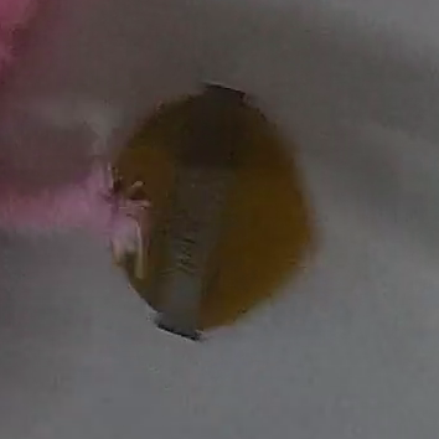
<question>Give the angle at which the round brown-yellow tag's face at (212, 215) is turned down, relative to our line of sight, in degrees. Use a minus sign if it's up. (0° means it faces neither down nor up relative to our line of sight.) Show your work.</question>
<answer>Normal (right, down, forward): x=-0.42, y=0.09, z=-0.91
Result: 5</answer>
